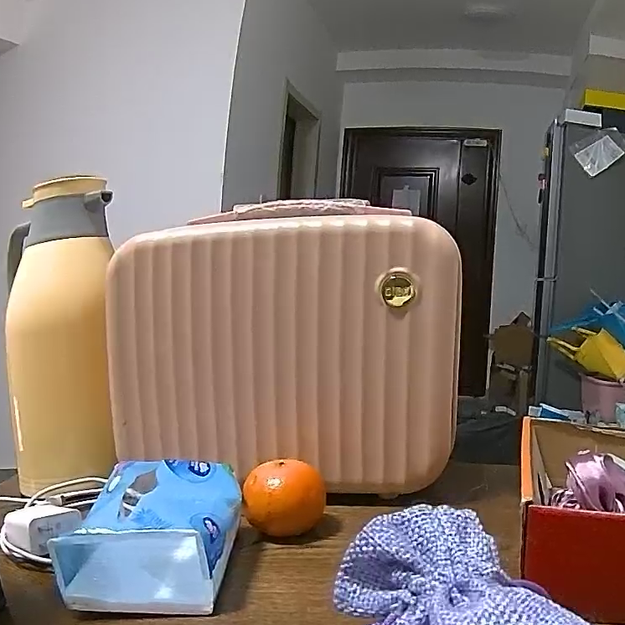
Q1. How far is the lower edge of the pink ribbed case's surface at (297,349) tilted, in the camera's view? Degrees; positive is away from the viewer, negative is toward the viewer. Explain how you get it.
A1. Normal (right, down, forward): [-0.20, 0.05, -0.98]
Result: 6

